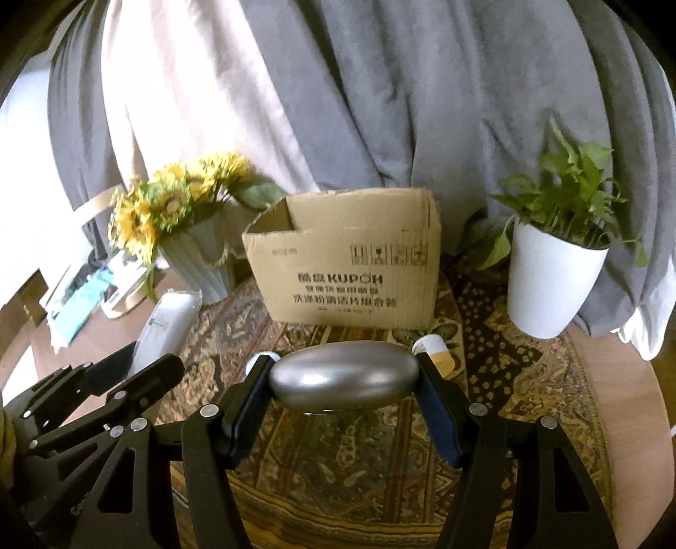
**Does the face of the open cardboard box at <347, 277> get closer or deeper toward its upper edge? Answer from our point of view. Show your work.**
Normal (right, down, forward): x=-0.22, y=0.60, z=-0.77
Result: Closer

